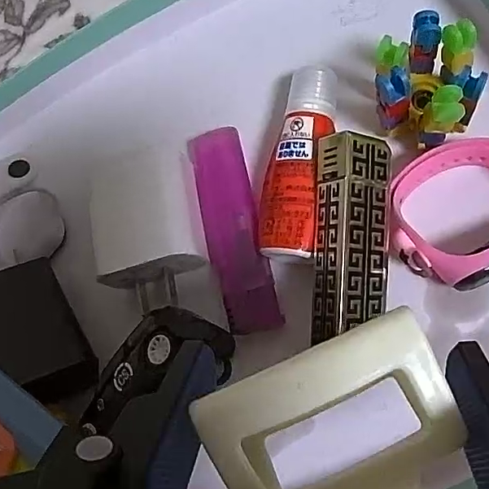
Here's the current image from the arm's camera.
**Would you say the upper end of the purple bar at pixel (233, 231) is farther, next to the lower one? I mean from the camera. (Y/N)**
Y

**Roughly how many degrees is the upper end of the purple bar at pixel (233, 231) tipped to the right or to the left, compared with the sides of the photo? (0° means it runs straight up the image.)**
12 degrees left

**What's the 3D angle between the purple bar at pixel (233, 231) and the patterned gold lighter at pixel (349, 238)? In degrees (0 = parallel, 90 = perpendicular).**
19 degrees

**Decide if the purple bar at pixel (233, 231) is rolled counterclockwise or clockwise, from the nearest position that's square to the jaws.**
CCW

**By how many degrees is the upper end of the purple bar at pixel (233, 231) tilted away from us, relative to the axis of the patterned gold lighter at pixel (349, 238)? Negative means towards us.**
12

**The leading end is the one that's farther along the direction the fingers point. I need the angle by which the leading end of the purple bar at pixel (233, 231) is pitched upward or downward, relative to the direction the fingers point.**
58 degrees up

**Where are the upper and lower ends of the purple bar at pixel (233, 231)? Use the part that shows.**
(213, 129) and (255, 333)

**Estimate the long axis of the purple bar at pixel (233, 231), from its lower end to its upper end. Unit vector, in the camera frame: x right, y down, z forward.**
x=-0.20, y=-0.94, z=0.28

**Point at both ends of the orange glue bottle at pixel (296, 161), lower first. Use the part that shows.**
(276, 256) and (317, 67)

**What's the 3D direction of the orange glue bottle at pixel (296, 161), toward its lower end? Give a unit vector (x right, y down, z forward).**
x=-0.21, y=0.96, z=-0.20

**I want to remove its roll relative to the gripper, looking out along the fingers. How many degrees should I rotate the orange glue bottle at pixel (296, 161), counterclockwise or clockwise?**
turn it 12 degrees CCW

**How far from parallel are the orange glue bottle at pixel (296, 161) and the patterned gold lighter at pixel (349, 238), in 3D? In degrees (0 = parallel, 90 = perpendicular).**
11 degrees

